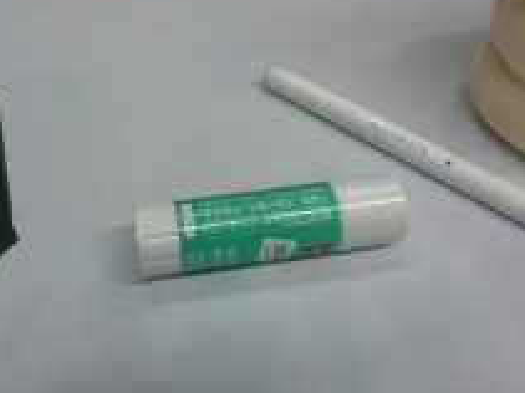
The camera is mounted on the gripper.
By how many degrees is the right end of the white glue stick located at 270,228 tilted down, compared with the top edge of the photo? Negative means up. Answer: -8
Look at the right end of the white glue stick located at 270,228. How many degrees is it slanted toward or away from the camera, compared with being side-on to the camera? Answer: 13 deg away
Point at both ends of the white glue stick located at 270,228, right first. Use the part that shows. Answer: 408,208 and 135,247
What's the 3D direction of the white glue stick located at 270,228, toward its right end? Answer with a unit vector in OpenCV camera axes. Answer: (0.97, -0.13, 0.20)
